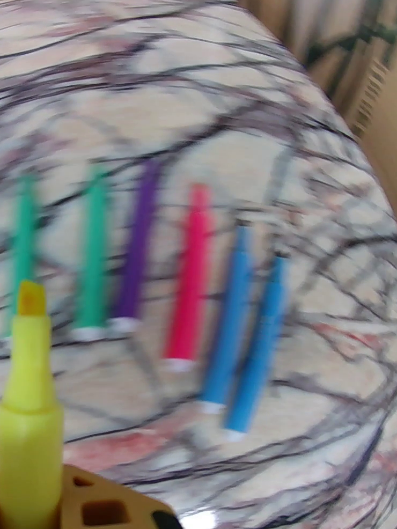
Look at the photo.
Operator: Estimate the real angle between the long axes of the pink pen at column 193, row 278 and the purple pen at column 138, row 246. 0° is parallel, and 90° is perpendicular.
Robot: 1 degree
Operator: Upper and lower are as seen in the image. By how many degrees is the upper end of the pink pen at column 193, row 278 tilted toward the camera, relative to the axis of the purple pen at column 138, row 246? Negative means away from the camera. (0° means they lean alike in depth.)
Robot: 0
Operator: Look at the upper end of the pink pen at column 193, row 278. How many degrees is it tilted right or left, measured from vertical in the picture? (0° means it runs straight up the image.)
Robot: 7 degrees right
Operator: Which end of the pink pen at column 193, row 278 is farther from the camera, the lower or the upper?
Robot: upper
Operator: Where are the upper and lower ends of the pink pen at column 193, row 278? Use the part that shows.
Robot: column 201, row 184 and column 177, row 371
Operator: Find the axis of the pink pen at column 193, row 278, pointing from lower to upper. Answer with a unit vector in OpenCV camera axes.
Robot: x=0.11, y=-0.92, z=0.37
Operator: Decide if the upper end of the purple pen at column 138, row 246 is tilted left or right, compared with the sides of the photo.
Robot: right
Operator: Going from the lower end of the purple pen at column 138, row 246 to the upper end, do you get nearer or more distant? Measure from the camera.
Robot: more distant
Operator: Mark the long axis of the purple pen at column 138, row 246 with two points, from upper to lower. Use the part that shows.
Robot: column 150, row 160 and column 121, row 333
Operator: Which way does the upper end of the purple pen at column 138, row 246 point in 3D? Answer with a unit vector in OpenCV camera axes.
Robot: x=0.11, y=-0.92, z=0.37
